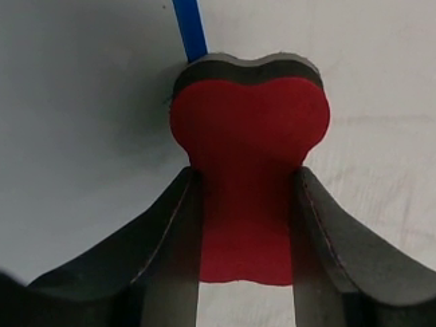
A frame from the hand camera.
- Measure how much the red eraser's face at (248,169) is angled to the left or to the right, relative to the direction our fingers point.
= Right by 2°.
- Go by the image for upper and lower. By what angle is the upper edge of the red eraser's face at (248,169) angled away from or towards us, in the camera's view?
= Towards by 29°.
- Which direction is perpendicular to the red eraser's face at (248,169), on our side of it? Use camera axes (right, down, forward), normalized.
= [-0.03, 0.48, -0.88]
